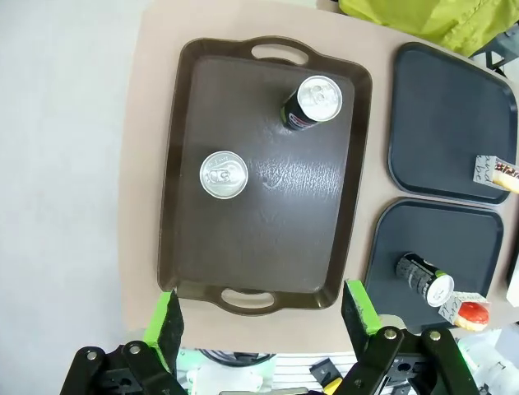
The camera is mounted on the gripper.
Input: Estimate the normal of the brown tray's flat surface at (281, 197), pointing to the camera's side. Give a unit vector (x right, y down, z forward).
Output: [0.06, 0.15, -0.99]
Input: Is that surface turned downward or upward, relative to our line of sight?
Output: down
